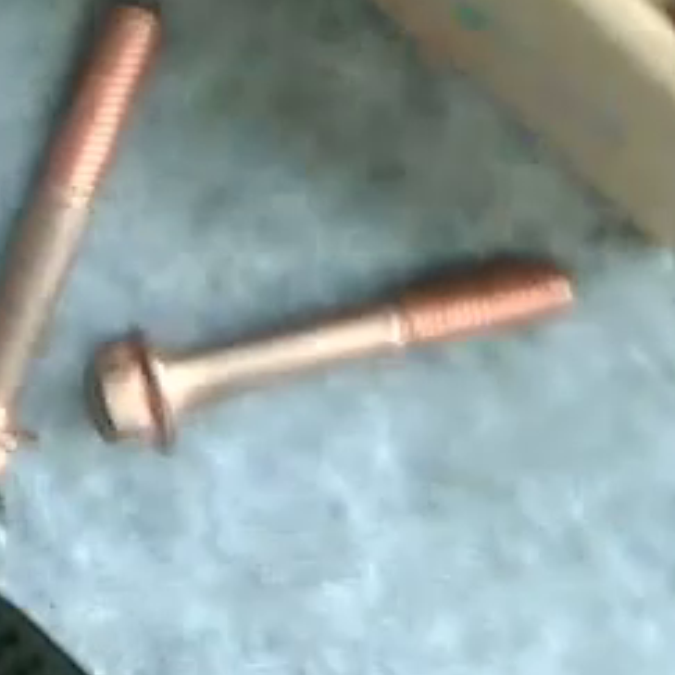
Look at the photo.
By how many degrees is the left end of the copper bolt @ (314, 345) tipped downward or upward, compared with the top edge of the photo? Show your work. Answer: Ends: left (90, 407); right (569, 275)
Result: downward by 15 degrees
